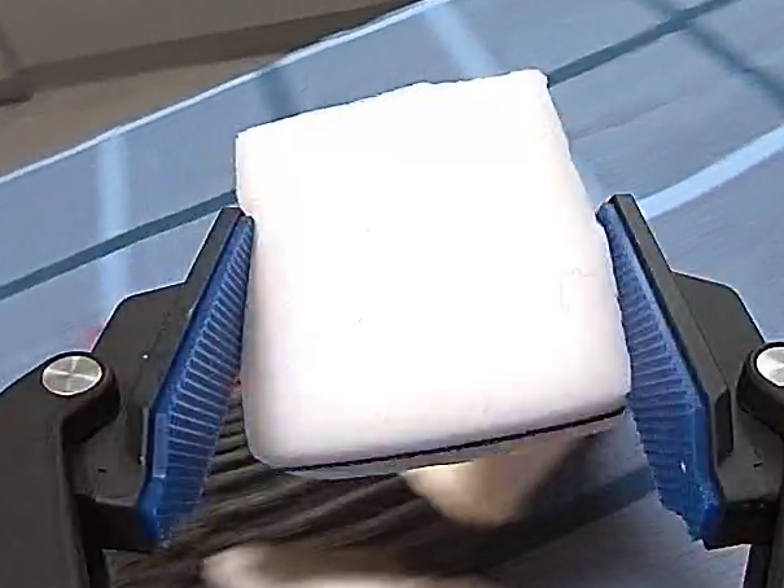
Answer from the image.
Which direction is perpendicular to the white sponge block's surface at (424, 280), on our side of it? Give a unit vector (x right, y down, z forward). x=-0.15, y=-0.39, z=-0.91
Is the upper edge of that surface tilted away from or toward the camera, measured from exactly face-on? Away.
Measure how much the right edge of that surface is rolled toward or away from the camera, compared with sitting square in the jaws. Toward by 8°.
